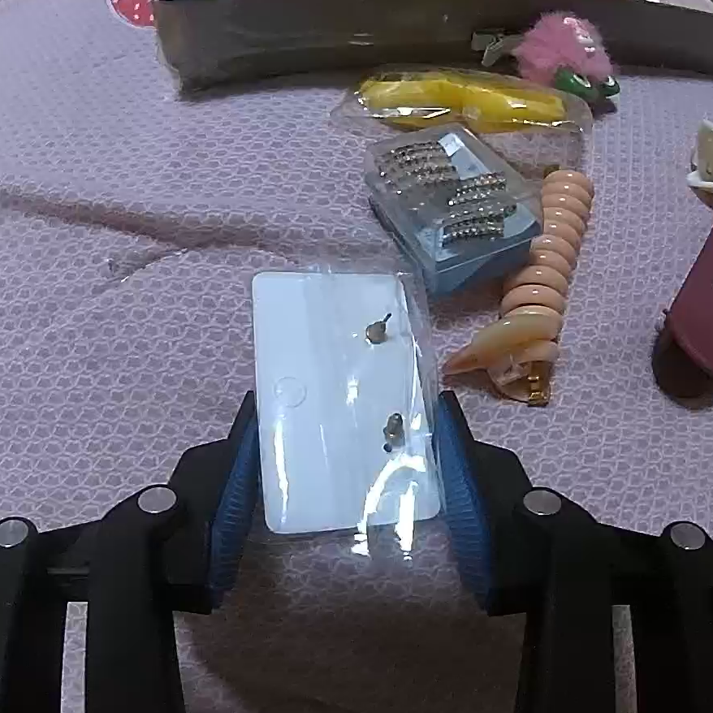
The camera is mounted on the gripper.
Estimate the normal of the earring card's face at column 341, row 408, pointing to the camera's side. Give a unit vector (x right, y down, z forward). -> x=0.09, y=-0.29, z=-0.95
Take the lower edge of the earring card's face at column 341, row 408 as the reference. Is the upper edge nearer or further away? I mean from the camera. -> further away
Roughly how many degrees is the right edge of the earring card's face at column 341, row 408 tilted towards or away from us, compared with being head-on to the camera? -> 4 degrees away from us
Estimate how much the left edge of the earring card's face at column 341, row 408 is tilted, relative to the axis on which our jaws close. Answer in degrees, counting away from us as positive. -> -3
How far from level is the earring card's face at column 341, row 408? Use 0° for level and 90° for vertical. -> 3 degrees
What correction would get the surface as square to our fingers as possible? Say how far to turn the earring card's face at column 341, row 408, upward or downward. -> turn it 40 degrees downward
